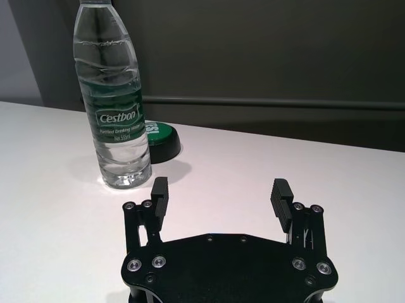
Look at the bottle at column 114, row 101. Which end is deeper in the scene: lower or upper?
The lower end

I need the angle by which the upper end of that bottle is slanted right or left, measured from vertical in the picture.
11° left

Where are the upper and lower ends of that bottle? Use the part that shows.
column 95, row 0 and column 131, row 187

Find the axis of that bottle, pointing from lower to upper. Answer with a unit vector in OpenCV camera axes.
(-0.02, -0.88, -0.48)

